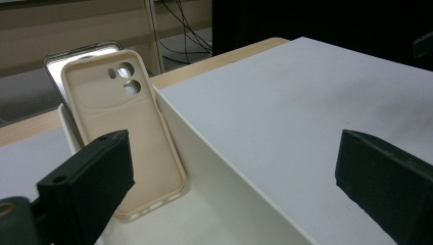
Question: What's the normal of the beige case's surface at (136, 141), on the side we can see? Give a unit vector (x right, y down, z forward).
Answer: (0.32, -0.19, -0.93)

